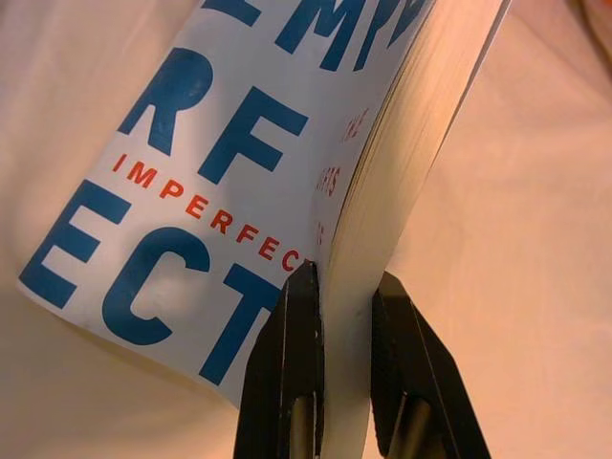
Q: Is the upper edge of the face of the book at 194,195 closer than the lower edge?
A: no
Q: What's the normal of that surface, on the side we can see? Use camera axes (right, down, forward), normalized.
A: [0.10, -0.15, -0.98]
